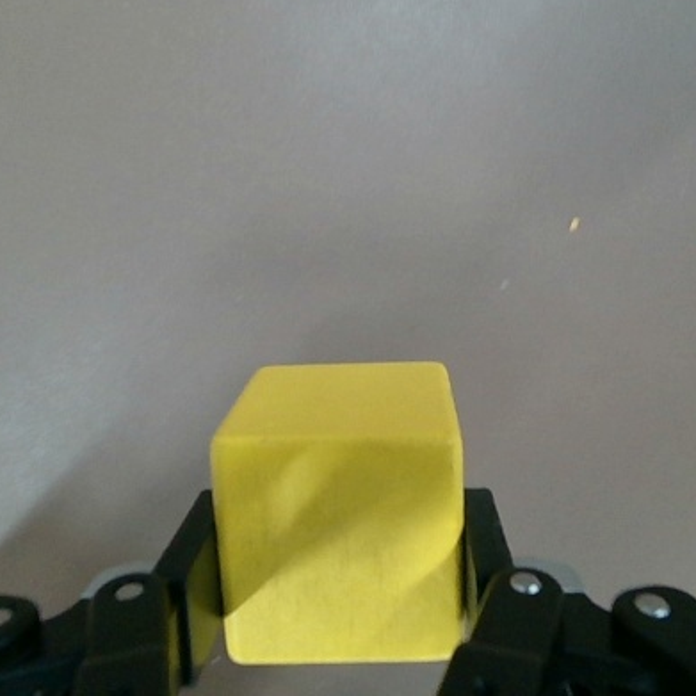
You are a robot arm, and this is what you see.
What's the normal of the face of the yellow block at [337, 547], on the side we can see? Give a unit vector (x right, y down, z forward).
x=-0.10, y=0.23, z=-0.97
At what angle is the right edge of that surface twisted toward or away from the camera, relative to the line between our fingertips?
3° toward.
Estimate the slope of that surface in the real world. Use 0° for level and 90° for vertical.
6°.
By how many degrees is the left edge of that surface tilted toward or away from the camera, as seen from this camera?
7° away.
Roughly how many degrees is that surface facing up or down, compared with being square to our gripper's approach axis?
0°.
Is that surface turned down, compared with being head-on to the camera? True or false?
True.
